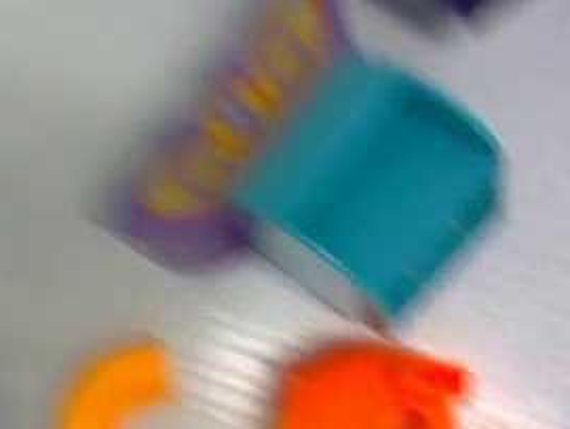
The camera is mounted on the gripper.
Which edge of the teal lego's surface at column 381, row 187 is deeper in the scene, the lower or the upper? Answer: the upper edge
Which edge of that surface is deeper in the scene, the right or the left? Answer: the right edge
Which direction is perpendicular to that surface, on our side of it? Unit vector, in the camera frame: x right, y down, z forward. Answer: x=0.33, y=-0.12, z=-0.94
